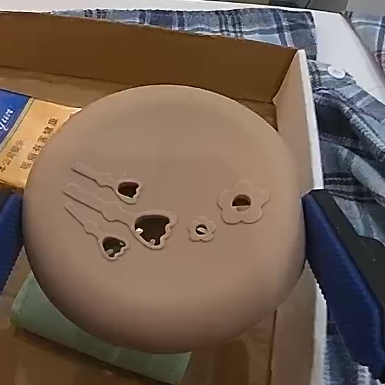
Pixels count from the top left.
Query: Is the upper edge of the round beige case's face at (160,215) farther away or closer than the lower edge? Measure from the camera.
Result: Farther away.
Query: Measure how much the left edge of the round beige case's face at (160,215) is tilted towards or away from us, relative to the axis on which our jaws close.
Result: Away from us by 5°.
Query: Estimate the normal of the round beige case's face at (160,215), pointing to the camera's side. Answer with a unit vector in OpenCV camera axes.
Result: (-0.02, -0.40, -0.92)
